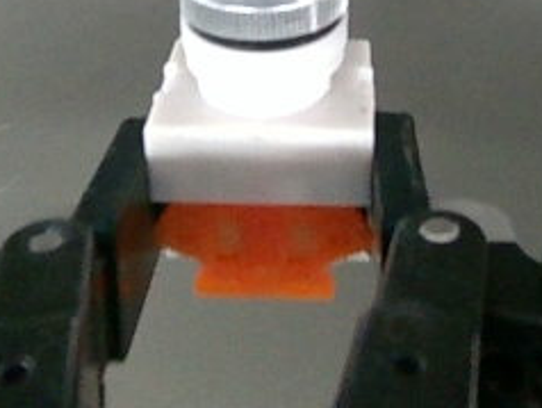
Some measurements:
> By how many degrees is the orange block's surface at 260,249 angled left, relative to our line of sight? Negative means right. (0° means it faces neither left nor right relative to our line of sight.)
8
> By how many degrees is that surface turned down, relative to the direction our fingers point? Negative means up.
6
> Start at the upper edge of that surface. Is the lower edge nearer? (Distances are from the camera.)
No.
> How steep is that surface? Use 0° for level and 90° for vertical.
9 deg.
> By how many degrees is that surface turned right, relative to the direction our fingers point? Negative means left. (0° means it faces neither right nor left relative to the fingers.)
-3
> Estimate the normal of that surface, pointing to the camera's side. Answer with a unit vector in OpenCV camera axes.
[-0.11, 0.53, -0.84]
